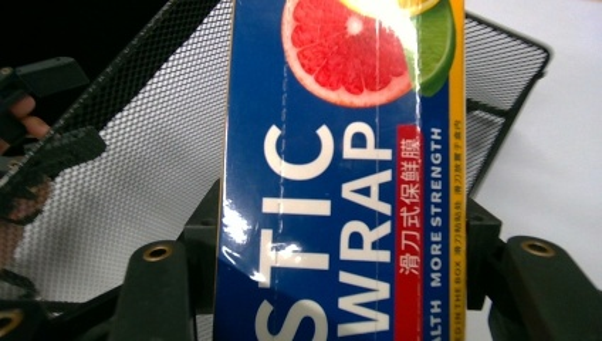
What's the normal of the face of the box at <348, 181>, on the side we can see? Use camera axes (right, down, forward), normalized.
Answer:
(-0.06, -0.09, -0.99)
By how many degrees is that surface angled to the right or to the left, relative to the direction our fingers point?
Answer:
4° to the left
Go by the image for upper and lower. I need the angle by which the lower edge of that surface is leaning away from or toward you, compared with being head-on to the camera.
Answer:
3° toward me
